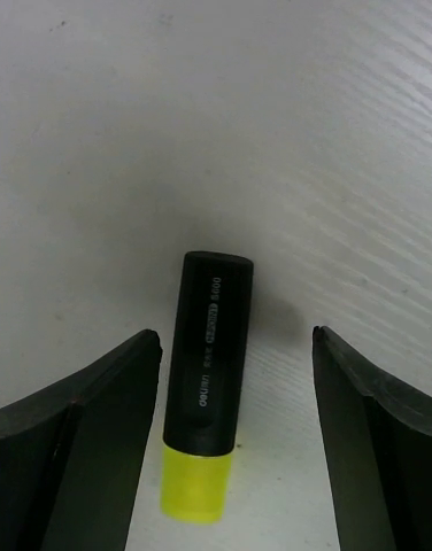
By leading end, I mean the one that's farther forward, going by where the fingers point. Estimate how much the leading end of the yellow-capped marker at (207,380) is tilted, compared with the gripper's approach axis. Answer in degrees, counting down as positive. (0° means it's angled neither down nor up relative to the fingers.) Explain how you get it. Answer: Ends: upper (222,253); lower (189,522)
Axis, lower to upper (right, down, forward): x=0.12, y=-0.96, z=-0.24
Fingers: x=0.05, y=-0.76, z=0.65
Result: -54
